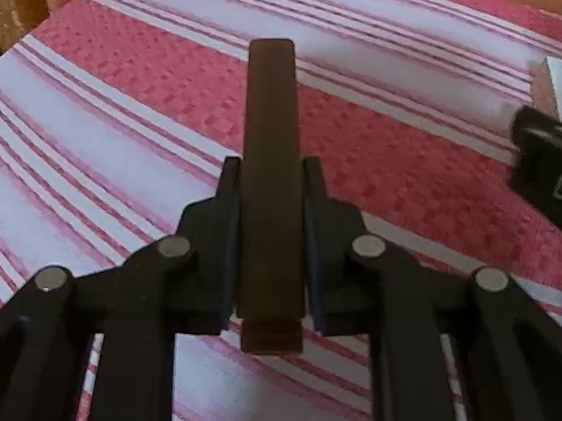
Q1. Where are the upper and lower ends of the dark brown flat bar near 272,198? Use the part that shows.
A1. 271,39 and 274,355

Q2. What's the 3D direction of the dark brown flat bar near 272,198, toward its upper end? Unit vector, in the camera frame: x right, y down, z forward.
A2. (-0.02, -0.91, 0.41)

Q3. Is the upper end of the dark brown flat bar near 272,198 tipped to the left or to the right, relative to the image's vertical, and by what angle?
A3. 0 deg

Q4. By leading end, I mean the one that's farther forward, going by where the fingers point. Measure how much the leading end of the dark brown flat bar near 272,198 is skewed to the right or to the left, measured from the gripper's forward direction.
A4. 0 deg

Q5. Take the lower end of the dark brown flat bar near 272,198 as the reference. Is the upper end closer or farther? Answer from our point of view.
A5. farther

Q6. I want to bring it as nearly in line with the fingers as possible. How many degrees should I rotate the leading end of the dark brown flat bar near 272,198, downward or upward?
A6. turn it 30 deg down

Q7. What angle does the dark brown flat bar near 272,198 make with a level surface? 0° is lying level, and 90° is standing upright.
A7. 2 deg

